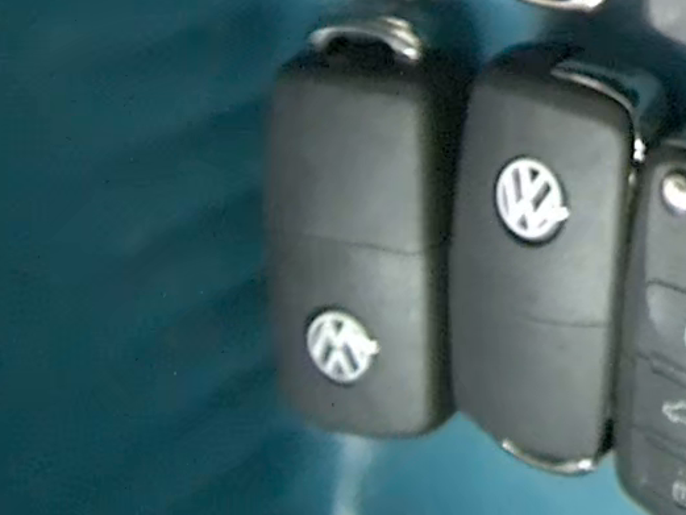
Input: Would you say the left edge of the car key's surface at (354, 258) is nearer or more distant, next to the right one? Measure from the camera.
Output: More distant.
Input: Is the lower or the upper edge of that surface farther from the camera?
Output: Lower.
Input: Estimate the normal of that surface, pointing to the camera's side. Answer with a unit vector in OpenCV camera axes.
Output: [-0.65, 0.44, -0.61]
